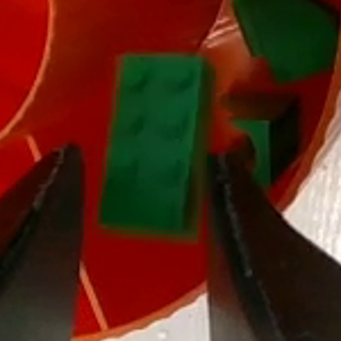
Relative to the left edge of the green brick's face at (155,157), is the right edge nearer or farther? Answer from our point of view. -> Nearer.
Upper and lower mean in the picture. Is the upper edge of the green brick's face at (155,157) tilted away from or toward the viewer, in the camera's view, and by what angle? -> Away by 10°.
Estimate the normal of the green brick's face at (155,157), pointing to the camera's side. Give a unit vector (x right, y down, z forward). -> x=-0.28, y=-0.16, z=-0.95
